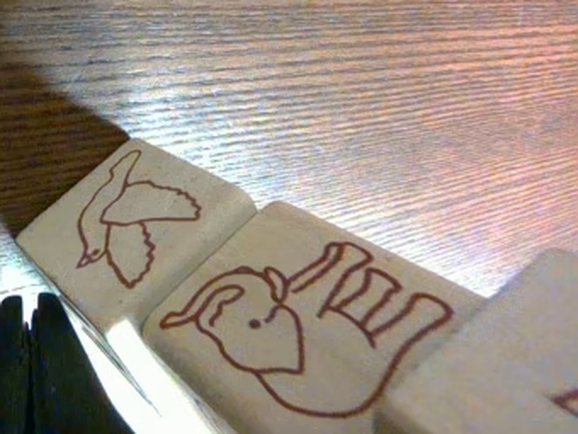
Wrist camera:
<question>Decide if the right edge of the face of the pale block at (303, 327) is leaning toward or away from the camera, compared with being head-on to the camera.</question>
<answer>toward</answer>
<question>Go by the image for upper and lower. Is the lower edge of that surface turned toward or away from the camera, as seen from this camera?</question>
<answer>toward</answer>
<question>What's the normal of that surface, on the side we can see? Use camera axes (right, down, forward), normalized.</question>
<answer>[-0.18, -0.61, -0.77]</answer>
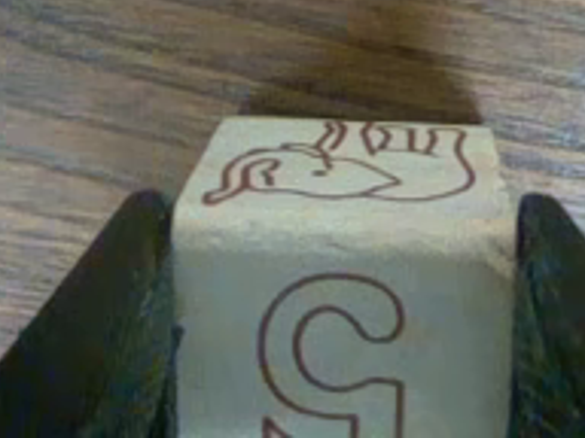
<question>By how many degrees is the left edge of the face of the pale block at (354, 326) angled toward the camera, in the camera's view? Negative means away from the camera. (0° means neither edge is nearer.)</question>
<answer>-1</answer>
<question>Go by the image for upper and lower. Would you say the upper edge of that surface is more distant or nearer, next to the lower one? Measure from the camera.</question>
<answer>nearer</answer>
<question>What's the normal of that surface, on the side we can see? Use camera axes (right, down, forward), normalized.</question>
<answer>[-0.08, 0.38, -0.92]</answer>
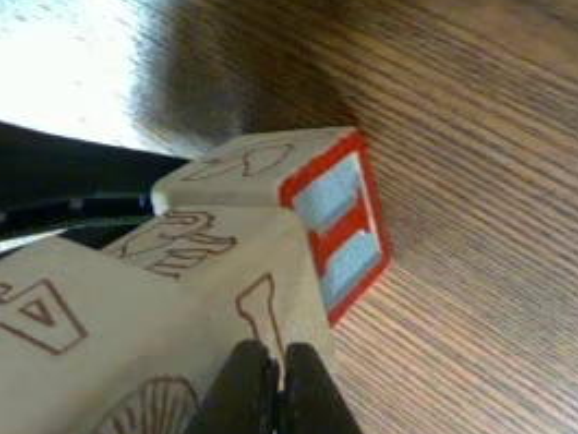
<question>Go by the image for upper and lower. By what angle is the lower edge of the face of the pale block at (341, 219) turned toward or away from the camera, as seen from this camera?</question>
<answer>toward by 1°</answer>
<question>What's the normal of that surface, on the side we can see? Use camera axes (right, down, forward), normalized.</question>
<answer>[0.80, 0.00, -0.60]</answer>
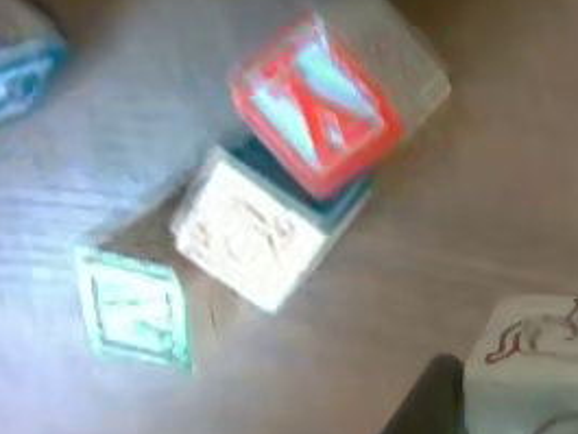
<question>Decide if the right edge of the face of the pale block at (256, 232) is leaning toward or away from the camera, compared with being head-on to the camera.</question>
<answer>toward</answer>
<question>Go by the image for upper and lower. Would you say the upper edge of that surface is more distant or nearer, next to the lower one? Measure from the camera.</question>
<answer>nearer</answer>
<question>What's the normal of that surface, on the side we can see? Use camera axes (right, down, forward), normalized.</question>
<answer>[-0.46, 0.46, -0.76]</answer>
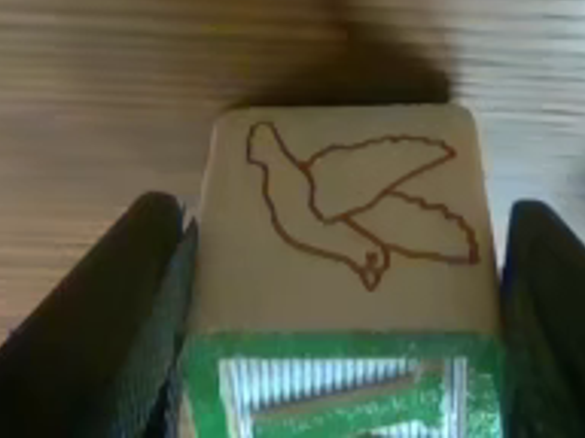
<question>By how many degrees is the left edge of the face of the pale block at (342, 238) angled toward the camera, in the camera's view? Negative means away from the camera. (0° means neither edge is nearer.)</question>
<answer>-1</answer>
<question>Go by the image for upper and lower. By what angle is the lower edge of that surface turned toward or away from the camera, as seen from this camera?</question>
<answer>toward by 44°</answer>
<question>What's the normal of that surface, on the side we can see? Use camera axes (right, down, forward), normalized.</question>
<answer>[-0.04, -0.71, -0.70]</answer>
